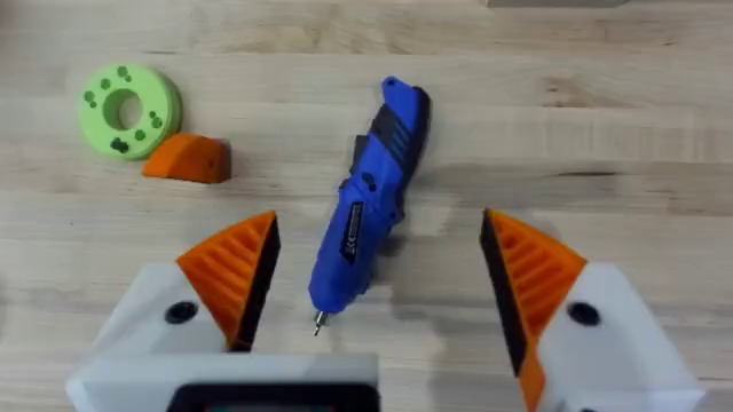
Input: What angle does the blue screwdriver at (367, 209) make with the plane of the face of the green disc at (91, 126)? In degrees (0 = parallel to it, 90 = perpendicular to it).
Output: 3 deg.
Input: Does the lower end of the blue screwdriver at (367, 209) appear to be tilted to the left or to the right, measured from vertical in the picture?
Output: To the left.
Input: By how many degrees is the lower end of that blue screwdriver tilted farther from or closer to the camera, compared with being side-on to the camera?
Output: Closer to the camera by 1 deg.
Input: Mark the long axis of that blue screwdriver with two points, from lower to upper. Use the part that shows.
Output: (315, 334) and (417, 86)
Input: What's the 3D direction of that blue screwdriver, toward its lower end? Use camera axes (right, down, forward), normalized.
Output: (-0.38, 0.93, -0.02)
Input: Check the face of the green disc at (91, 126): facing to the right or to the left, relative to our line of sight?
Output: To the left.
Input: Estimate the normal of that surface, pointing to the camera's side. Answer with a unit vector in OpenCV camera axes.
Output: (-0.08, 0.00, -1.00)
